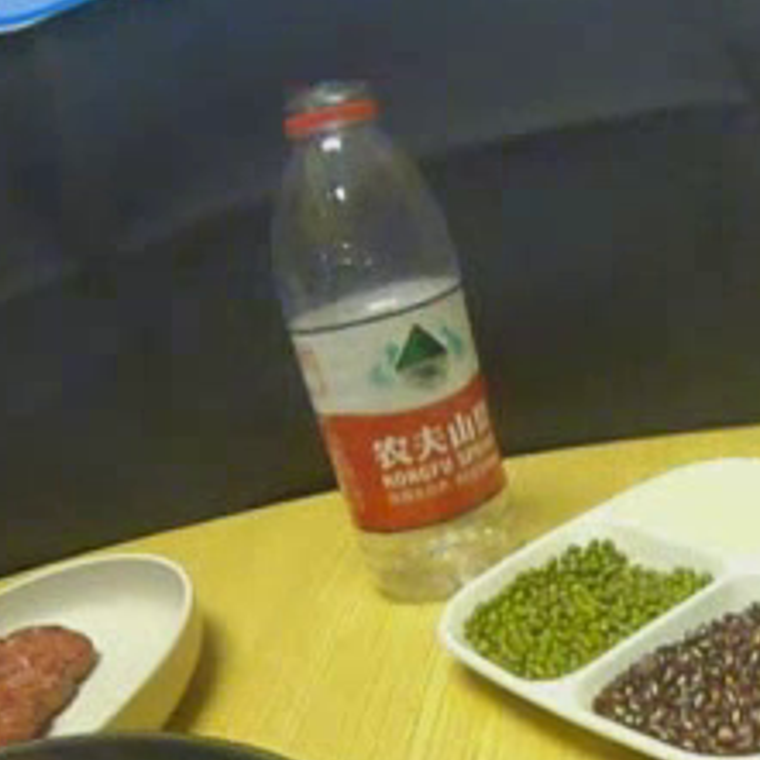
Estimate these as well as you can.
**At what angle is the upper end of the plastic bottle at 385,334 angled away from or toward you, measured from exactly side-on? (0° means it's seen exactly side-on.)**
5° toward me

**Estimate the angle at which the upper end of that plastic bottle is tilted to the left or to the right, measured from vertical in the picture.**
12° to the left

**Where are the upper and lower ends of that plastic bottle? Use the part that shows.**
336,80 and 448,595

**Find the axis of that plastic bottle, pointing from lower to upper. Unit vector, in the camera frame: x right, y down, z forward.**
x=-0.22, y=-0.97, z=-0.12

